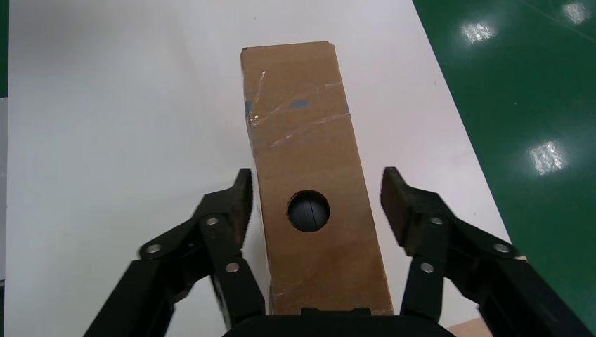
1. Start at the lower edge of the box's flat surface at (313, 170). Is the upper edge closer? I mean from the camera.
no
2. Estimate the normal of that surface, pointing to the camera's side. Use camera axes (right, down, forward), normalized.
x=0.05, y=-0.28, z=-0.96
